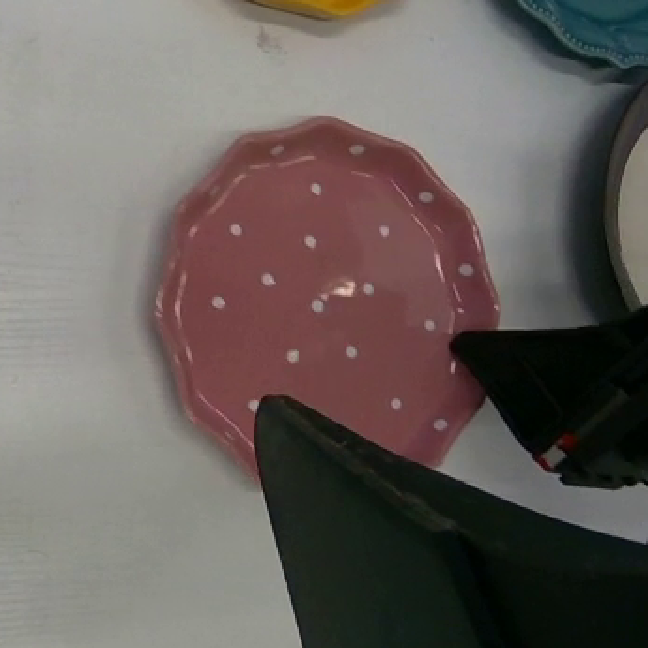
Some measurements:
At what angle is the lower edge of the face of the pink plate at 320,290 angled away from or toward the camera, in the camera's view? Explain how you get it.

Normal (right, down, forward): [0.53, -0.06, -0.85]
Result: Toward by 7°.

